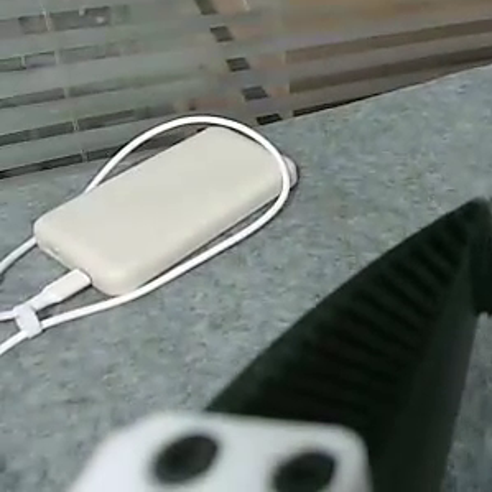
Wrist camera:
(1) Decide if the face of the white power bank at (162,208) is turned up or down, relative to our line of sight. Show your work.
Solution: Normal (right, down, forward): [-0.13, -0.74, -0.66]
Result: Up.
